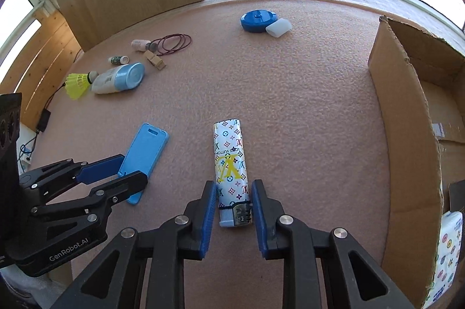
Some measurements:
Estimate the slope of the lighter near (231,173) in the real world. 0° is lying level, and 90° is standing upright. 1°
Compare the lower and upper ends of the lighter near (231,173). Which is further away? the upper end
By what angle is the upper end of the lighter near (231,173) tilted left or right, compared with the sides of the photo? left by 6°
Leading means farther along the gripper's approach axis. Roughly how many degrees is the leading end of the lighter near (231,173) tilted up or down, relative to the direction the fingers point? up by 48°
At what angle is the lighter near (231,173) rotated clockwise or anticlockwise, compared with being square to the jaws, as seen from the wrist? anticlockwise by 8°
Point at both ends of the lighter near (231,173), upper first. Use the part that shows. (225,119) and (236,226)
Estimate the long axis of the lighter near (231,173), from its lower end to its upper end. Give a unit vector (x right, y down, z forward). x=-0.10, y=-0.92, z=0.38
